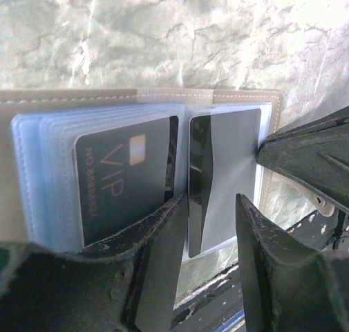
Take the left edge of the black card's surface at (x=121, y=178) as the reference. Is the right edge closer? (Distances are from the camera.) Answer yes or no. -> no
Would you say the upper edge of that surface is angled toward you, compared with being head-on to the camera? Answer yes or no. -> yes
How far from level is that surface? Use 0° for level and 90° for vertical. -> 9°
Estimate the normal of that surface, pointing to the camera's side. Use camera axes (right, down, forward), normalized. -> x=0.63, y=0.28, z=-0.73
